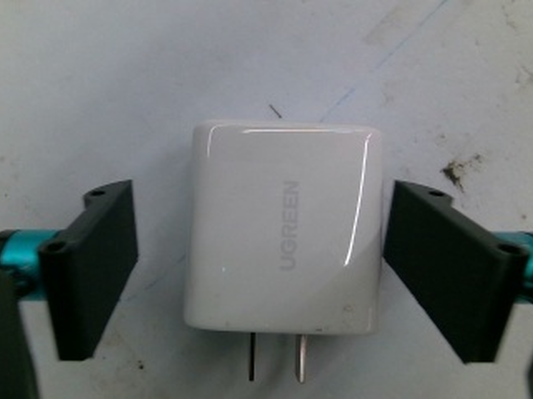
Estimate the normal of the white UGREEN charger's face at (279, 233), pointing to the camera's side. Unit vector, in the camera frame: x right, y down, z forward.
(0.09, -0.09, -0.99)
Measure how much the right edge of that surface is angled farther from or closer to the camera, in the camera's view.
8 degrees farther from the camera
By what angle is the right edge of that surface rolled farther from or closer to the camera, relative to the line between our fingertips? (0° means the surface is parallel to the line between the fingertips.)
0 degrees
